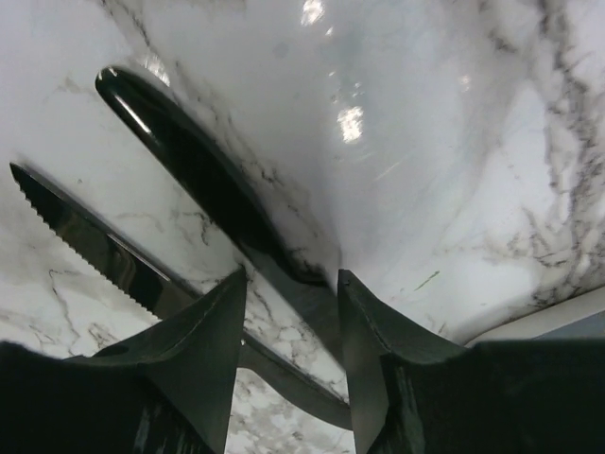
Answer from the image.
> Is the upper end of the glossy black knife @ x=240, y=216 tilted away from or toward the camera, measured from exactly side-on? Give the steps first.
Ends: upper x=113, y=62; lower x=354, y=352
Axis, lower to upper (right, down, forward): [-0.49, -0.68, -0.55]
Result: toward the camera
